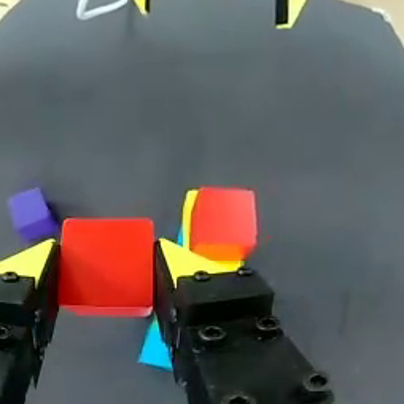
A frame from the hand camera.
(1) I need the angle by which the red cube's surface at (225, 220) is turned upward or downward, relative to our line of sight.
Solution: Up by 24 degrees
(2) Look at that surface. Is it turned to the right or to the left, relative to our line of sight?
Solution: Right
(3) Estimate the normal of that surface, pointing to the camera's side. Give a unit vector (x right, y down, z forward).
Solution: [0.12, -0.45, -0.89]
